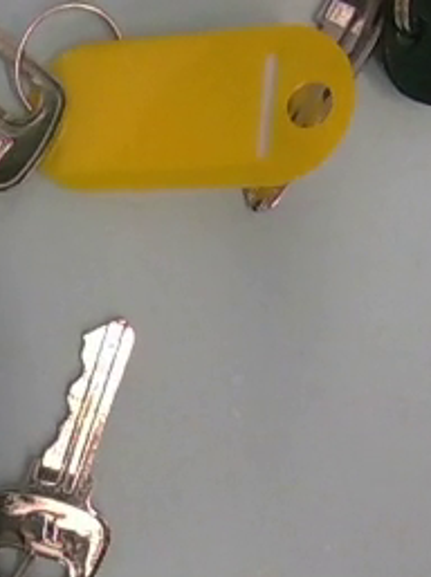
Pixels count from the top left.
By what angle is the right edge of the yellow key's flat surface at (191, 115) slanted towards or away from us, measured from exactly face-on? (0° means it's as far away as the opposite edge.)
4° towards us
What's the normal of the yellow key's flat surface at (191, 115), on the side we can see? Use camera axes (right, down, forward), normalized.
(-0.04, -0.05, -1.00)
